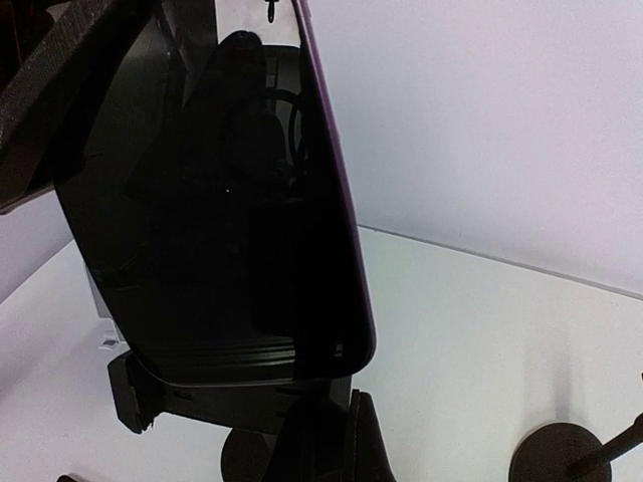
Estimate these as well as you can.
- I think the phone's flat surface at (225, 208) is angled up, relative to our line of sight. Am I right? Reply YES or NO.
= NO
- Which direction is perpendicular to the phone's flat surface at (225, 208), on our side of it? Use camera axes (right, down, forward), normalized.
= x=-0.06, y=0.38, z=-0.92
